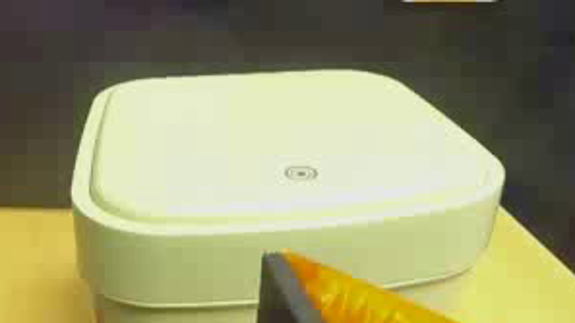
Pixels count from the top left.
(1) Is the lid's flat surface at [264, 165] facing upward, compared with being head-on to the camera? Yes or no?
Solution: Yes
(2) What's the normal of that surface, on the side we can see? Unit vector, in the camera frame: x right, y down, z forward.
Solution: (0.04, -0.88, -0.48)
